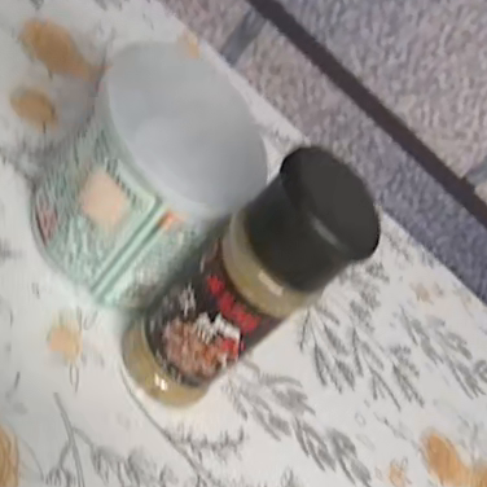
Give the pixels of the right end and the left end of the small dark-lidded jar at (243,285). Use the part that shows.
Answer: (356,175) and (137,388)
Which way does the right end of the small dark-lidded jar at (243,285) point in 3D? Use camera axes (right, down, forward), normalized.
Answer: x=0.61, y=-0.57, z=-0.56
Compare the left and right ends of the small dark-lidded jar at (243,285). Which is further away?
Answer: Left.
